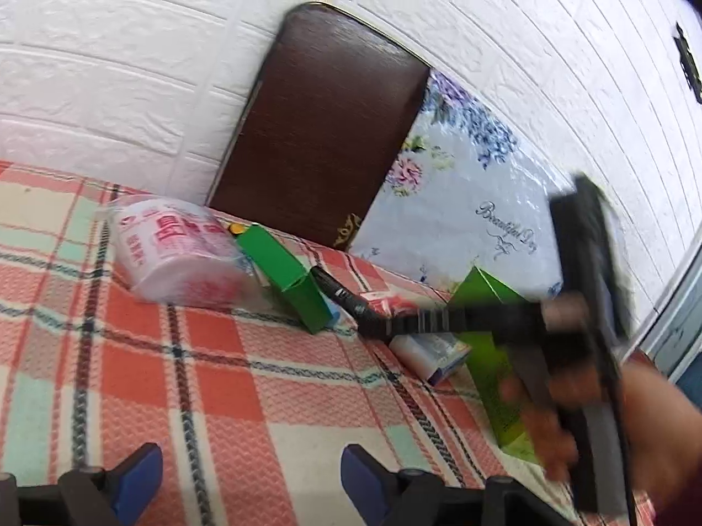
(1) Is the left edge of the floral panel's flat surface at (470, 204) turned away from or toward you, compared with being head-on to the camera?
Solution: Toward me.
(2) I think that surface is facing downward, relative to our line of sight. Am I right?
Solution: Yes.
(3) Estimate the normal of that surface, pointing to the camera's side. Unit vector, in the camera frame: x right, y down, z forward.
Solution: [0.39, 0.49, -0.78]
